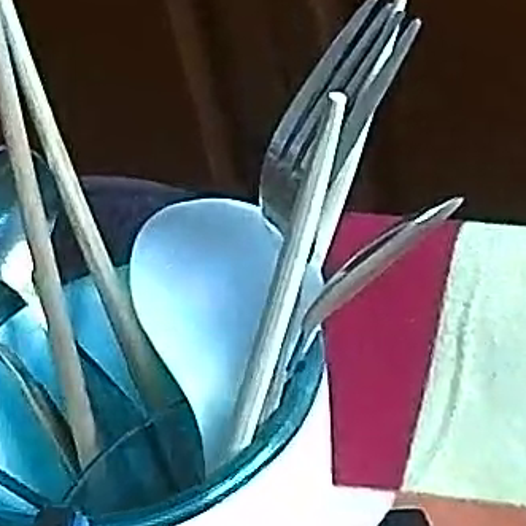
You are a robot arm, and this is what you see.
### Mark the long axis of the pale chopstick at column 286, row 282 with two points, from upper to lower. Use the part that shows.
column 342, row 94 and column 229, row 469

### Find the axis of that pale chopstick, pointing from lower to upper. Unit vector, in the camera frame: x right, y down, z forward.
(0.22, -0.80, -0.56)

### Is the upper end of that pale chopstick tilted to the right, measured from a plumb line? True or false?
True.

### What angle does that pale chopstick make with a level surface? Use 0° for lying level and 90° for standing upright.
66°.

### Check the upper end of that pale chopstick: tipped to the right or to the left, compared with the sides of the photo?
To the right.

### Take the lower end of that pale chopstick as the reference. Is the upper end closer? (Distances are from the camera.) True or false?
True.

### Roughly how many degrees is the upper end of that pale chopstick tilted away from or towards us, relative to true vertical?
2° towards us.

